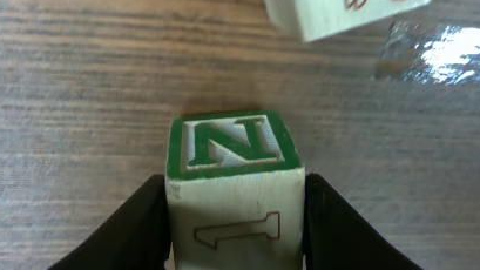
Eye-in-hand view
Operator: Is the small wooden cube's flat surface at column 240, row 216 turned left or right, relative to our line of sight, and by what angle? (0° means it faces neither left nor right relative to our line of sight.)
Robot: Right by 7°.
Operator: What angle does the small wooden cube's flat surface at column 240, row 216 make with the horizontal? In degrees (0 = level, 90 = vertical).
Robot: 2°.
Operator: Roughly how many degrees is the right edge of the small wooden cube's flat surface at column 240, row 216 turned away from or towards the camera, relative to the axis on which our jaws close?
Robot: Away from the camera by 6°.
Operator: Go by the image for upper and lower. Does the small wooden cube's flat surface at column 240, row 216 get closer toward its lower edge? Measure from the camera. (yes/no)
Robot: No.
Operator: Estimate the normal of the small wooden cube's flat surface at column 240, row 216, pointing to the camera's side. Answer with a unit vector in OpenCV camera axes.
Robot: [0.10, 0.41, -0.90]
